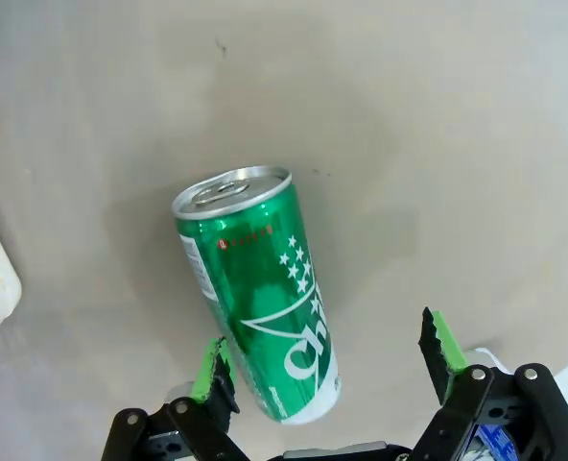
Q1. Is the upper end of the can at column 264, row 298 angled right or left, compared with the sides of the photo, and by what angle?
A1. Left by 18 degrees.

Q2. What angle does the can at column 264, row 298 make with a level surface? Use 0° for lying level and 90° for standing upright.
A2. 4 degrees.

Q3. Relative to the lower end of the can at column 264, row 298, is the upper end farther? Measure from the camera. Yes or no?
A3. No.

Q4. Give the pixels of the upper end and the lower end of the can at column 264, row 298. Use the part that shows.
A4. column 226, row 172 and column 308, row 422

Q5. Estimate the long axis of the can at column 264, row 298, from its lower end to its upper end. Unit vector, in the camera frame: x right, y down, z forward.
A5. x=-0.24, y=-0.91, z=-0.34

